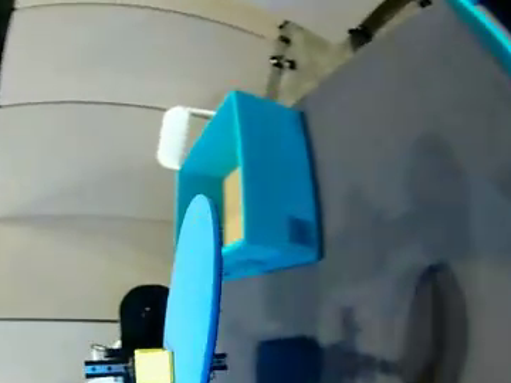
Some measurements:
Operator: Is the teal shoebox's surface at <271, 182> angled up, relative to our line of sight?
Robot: Yes.
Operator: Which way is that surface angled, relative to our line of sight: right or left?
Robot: Right.
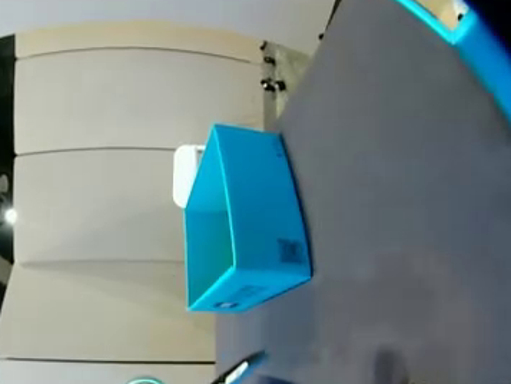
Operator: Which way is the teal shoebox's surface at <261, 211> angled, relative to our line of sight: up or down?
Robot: Up.
